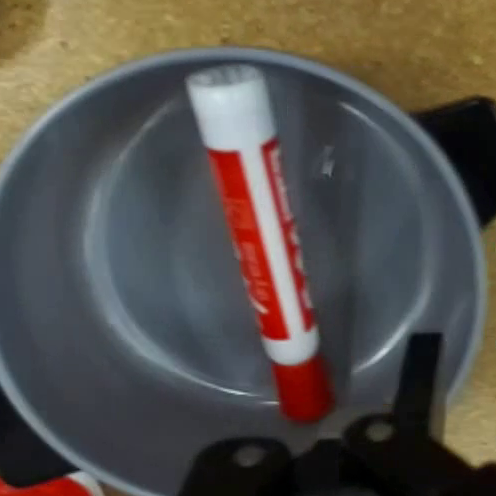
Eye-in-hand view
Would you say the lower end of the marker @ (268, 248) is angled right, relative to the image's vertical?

Yes

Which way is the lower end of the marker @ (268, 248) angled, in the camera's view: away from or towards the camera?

Away

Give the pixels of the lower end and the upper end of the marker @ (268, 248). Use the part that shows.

(312, 422) and (221, 66)

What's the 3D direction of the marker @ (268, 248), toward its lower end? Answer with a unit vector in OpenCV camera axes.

[0.21, 0.81, 0.55]

